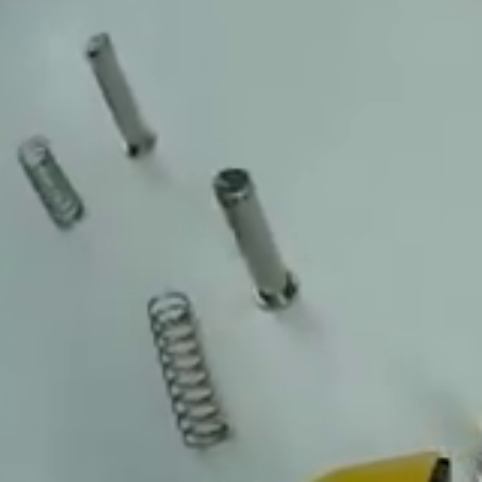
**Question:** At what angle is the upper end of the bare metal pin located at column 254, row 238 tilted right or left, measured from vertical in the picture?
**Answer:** 23 deg left

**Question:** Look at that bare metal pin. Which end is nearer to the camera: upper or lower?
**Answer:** upper

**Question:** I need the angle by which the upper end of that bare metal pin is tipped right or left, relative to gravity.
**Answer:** 1 deg left

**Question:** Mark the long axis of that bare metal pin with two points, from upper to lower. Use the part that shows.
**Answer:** column 226, row 169 and column 285, row 306

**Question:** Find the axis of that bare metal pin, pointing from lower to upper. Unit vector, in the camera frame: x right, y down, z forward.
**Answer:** x=-0.27, y=-0.59, z=-0.76

